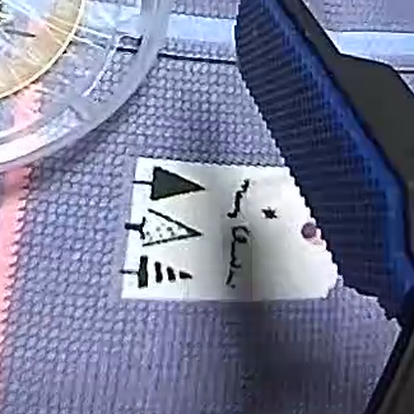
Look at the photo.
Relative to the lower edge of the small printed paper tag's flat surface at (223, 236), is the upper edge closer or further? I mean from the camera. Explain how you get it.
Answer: Normal (right, down, forward): [0.36, -0.19, -0.91]
Result: further
